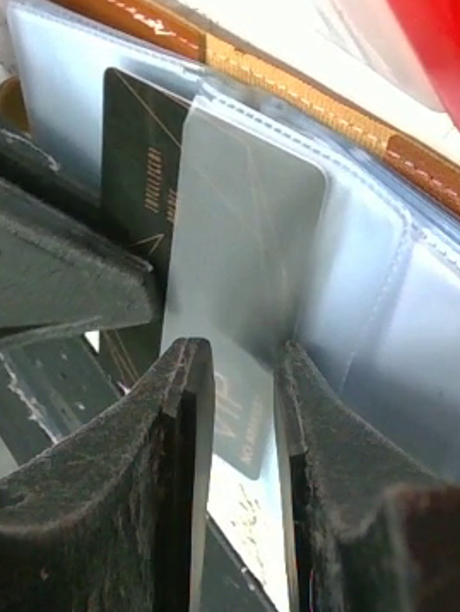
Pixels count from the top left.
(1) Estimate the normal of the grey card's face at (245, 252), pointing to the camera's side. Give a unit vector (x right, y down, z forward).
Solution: [-0.66, 0.41, -0.63]
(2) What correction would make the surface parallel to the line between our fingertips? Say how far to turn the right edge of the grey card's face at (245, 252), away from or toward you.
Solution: Turn it away from me by 39°
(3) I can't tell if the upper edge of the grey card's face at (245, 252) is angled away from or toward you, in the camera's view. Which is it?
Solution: Toward
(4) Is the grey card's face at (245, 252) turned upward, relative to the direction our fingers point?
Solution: Yes
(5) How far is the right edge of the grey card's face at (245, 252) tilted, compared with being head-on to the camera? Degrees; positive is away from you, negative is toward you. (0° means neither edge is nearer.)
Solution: -44
